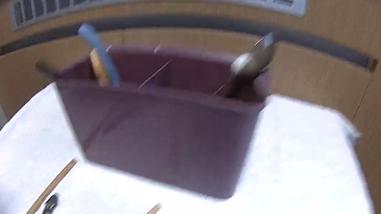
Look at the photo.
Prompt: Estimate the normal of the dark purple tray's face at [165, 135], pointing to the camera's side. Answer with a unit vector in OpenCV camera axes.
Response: [-0.31, 0.52, -0.80]

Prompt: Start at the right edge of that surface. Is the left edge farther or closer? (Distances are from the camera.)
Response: Farther

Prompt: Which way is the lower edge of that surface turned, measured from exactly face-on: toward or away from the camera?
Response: Away

